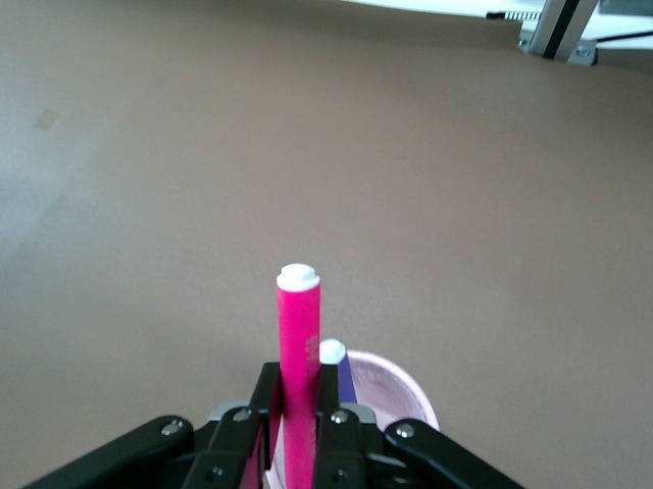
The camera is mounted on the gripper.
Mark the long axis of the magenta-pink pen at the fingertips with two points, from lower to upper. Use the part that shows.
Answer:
x=300, y=488 and x=298, y=264
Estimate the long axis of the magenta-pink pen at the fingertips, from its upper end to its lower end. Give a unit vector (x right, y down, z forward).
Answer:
(-0.01, 0.95, 0.30)
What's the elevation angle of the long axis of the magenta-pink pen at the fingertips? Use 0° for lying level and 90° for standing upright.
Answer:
42 degrees
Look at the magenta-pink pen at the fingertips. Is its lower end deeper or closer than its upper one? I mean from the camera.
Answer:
deeper
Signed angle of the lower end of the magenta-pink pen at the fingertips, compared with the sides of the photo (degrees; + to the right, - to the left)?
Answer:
1
